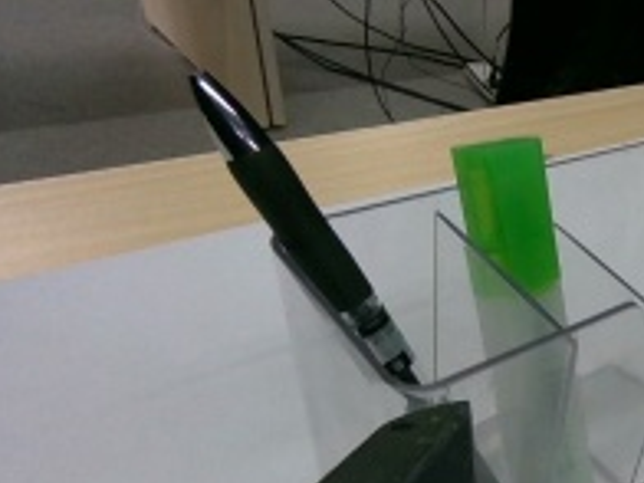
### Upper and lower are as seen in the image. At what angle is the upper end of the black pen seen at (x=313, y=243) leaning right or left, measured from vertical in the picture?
left by 36°

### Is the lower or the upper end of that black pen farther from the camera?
lower

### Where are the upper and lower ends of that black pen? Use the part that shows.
(x=191, y=75) and (x=414, y=383)

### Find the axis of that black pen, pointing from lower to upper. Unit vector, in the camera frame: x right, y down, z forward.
(-0.52, -0.82, -0.24)

